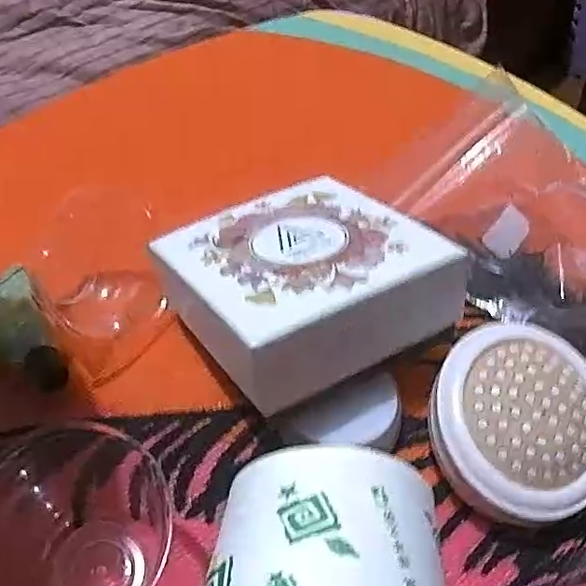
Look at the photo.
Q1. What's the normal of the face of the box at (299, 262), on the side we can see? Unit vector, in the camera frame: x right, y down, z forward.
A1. (-0.10, -0.80, -0.59)

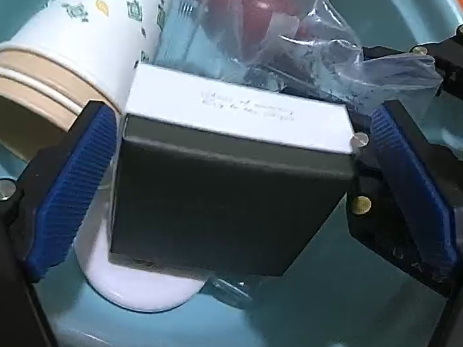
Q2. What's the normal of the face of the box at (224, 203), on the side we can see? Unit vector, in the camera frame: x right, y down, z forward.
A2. (-0.01, 0.75, -0.66)

